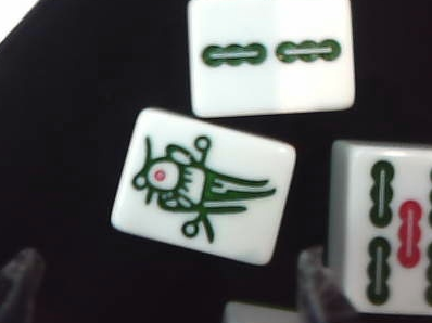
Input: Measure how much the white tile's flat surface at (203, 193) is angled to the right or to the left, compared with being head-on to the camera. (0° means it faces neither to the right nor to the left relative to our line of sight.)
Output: 0°.
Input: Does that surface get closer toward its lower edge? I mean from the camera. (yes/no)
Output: No.
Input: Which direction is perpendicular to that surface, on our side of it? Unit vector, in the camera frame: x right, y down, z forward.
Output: [0.02, 0.14, -0.99]
